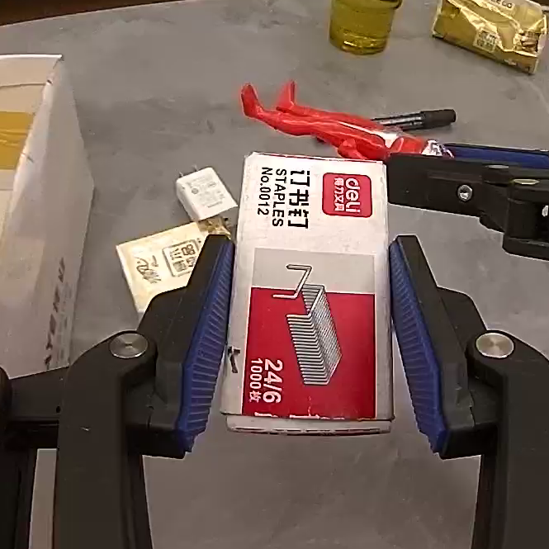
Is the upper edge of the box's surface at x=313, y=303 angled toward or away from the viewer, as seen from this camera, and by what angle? away from the viewer by 14°
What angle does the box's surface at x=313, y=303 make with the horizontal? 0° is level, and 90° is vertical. 15°
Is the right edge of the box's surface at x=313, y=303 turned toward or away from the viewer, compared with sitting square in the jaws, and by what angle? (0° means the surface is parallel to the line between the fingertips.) away from the viewer by 6°
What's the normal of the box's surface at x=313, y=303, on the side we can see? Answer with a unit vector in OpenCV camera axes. x=0.05, y=-0.30, z=-0.95
